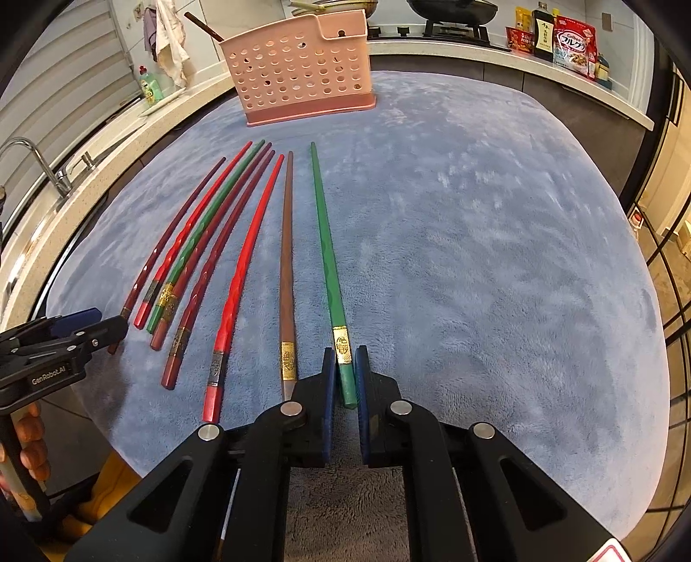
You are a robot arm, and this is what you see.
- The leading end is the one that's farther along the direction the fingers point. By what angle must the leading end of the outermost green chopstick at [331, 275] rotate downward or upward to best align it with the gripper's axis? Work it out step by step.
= Ends: upper [312, 142]; lower [352, 408]
Axis, lower to upper (right, down, forward): (-0.15, -0.81, 0.57)
Fingers: (0.00, -0.22, 0.98)
Result: Turn it 42 degrees down.
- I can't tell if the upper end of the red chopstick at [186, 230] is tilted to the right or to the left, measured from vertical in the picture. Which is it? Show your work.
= Ends: upper [251, 141]; lower [137, 328]
Result: Right.
